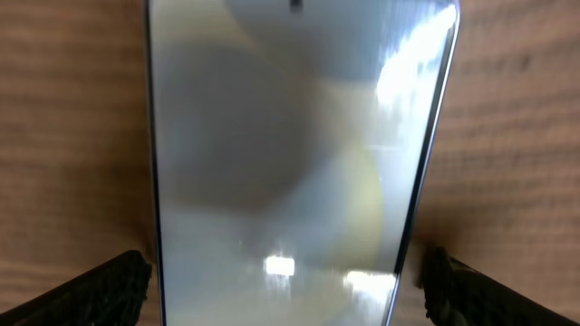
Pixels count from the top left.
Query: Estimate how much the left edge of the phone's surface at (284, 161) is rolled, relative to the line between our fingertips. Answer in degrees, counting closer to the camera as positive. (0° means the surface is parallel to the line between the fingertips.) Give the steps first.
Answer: Normal (right, down, forward): [-0.06, 0.31, -0.95]
Line between the fingertips: [1.00, 0.01, 0.00]
Result: -3
